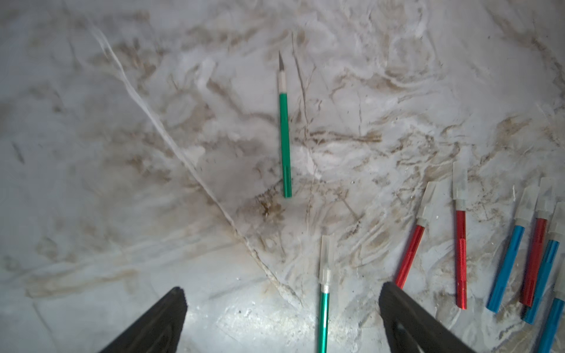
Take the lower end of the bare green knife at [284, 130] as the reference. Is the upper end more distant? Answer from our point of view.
yes

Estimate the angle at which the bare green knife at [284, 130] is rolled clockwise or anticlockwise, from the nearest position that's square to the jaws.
anticlockwise by 3°

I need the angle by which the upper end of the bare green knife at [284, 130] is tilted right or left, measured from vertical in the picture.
left by 3°

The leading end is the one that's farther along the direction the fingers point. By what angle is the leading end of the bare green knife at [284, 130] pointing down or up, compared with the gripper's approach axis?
up by 58°

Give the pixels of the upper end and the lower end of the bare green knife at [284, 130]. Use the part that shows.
[280, 52] and [287, 198]

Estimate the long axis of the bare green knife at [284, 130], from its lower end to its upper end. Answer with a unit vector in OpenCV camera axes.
(-0.05, -0.99, 0.12)

